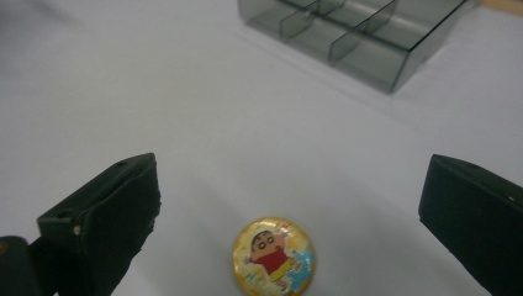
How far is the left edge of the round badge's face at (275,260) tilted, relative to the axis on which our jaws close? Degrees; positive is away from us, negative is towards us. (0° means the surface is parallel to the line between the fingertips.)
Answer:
2
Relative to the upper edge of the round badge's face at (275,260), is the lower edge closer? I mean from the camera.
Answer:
yes
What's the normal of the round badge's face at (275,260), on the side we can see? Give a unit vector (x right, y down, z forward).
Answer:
(-0.02, -0.57, -0.82)
